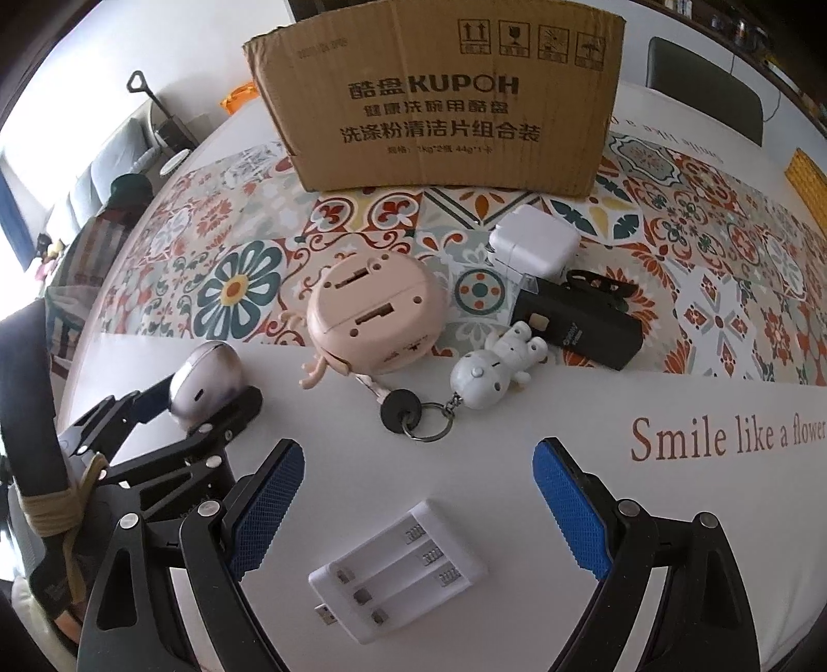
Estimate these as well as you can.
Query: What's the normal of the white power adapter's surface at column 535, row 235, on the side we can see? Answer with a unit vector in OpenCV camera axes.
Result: [-0.15, -0.44, -0.88]
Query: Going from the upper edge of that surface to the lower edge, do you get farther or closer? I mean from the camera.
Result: Closer
